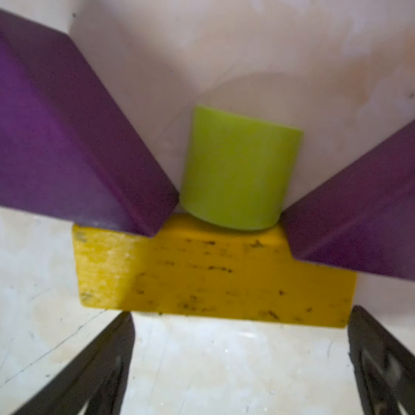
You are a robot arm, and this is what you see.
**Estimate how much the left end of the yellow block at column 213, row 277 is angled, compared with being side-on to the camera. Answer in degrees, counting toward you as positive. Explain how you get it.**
Ends: left column 63, row 258; right column 356, row 295
Axis, right to left (right, down, forward): x=-0.99, y=-0.12, z=0.08
Result: -2

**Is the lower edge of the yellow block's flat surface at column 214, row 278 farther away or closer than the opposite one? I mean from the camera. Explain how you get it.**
Normal (right, down, forward): x=-0.12, y=0.34, z=-0.93
Result: Farther away

